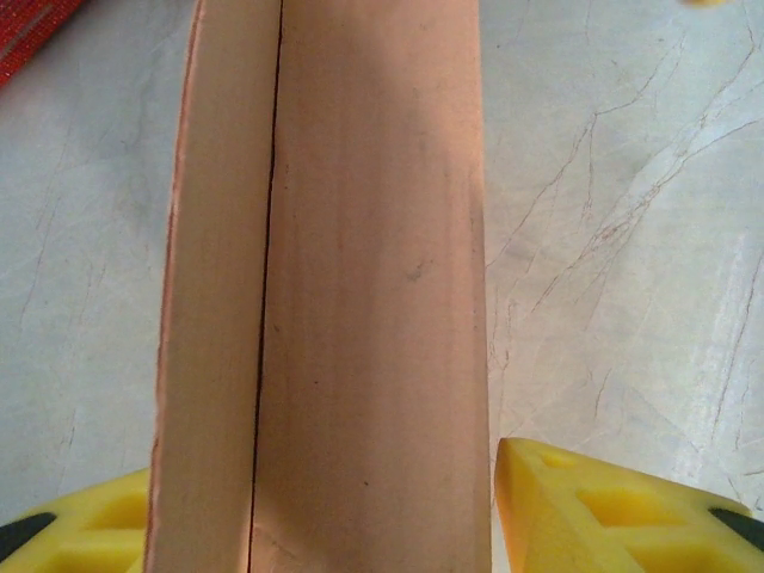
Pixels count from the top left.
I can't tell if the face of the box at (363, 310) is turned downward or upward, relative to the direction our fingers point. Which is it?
Up.
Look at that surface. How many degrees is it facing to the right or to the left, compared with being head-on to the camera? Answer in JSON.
{"direction": "left", "degrees": 4}
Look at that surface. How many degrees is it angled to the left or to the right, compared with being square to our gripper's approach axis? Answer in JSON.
{"direction": "left", "degrees": 3}
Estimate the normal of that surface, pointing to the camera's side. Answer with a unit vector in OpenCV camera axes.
[-0.03, -0.18, -0.98]
